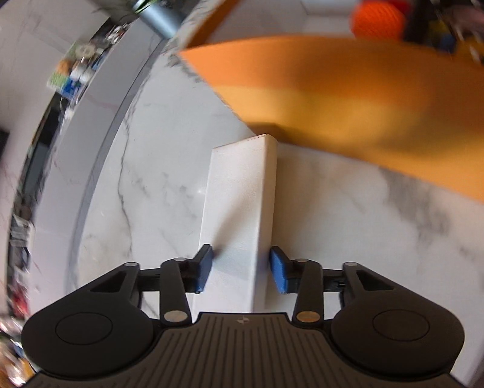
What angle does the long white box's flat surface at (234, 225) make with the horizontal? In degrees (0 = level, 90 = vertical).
4°.
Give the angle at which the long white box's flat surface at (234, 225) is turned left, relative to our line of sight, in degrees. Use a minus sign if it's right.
34
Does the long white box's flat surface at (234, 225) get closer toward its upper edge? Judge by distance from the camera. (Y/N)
N
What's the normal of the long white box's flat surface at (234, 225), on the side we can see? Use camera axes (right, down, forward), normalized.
x=-0.53, y=-0.27, z=-0.81
